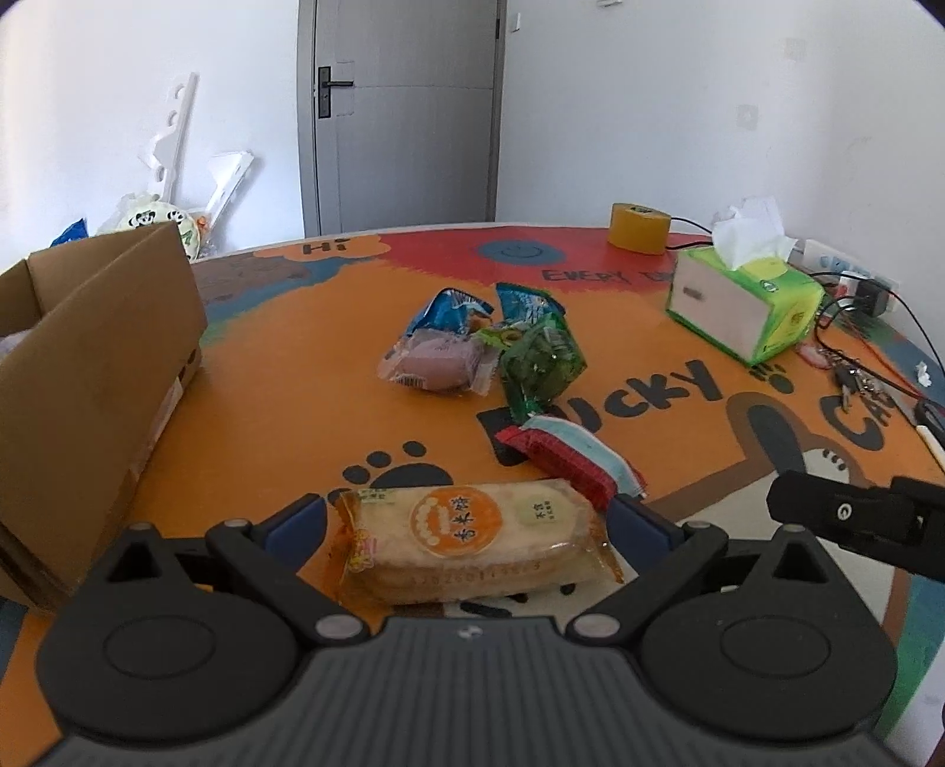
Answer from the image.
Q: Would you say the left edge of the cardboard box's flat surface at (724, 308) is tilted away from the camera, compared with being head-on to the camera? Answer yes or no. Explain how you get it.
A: Normal (right, down, forward): [-0.88, 0.27, -0.40]
Result: yes
